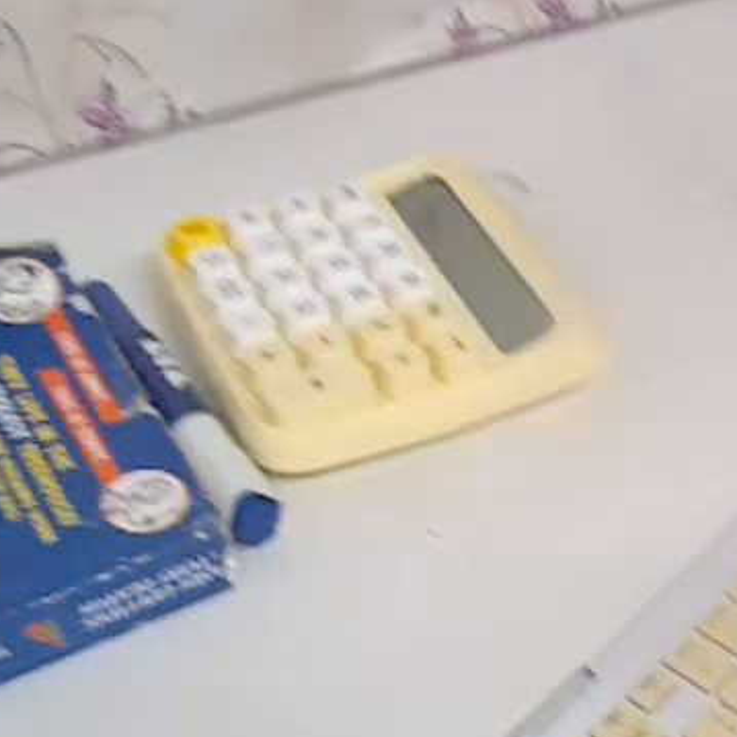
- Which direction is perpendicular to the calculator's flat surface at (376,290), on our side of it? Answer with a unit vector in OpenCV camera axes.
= x=-0.07, y=-0.80, z=-0.60
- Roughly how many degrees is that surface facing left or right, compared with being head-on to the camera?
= 6° left
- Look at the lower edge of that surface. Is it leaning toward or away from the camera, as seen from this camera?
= toward the camera
